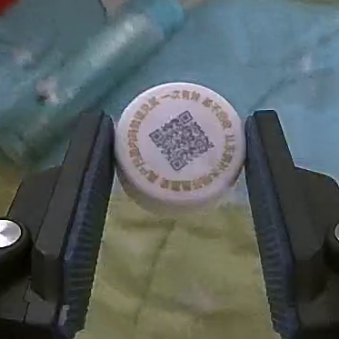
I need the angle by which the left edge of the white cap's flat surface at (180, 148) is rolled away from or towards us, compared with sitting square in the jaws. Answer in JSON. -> {"direction": "away", "degrees": 4}
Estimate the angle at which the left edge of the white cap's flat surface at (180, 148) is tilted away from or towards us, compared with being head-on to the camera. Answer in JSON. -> {"direction": "away", "degrees": 5}
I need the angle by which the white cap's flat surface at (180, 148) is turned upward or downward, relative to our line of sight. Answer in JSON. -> {"direction": "up", "degrees": 17}
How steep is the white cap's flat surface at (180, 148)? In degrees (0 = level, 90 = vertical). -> 13 deg.
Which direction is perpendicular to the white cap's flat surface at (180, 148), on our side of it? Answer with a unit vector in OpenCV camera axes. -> x=-0.10, y=-0.25, z=-0.96
